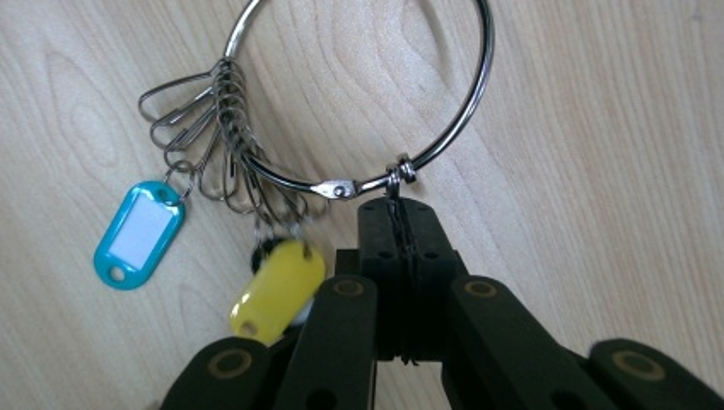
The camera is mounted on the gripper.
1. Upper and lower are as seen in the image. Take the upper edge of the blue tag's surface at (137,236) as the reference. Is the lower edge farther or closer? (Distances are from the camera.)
farther
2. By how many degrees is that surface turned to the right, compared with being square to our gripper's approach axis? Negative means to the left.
0
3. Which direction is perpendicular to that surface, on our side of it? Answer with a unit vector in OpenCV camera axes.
(0.01, 0.22, -0.98)
